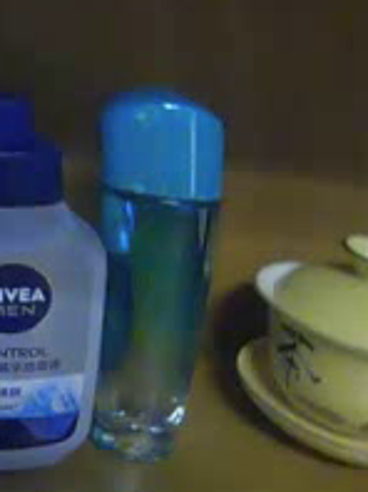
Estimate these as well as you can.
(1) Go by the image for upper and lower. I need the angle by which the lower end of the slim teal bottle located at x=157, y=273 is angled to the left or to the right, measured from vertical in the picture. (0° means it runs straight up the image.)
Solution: 5 deg left
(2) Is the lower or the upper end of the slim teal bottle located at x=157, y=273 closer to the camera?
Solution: Upper
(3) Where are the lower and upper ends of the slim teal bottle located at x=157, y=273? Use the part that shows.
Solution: x=129, y=458 and x=161, y=90
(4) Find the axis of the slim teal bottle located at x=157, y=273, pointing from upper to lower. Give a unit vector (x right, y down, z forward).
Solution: [-0.14, 0.92, 0.35]
